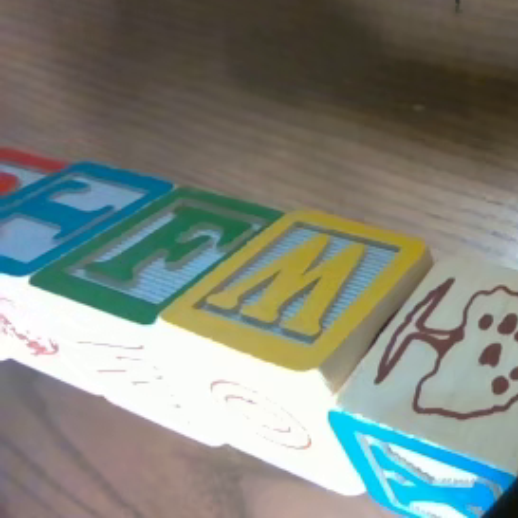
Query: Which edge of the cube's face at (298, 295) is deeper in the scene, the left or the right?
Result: left
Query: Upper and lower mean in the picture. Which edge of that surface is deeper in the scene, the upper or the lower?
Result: upper
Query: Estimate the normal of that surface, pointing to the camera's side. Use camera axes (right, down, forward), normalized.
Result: [-0.36, -0.76, -0.54]
